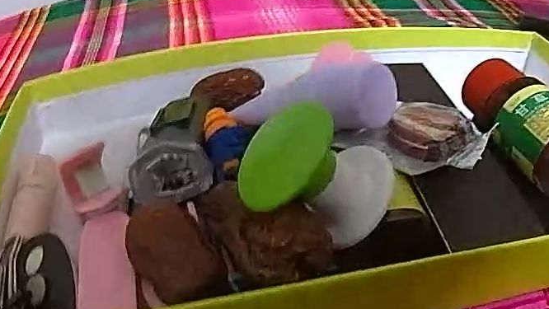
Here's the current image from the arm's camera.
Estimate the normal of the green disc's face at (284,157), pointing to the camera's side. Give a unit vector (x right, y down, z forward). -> x=-0.61, y=-0.47, z=-0.63
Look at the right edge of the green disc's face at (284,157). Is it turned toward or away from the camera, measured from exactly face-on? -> toward
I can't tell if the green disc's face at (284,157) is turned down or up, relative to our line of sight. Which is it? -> up
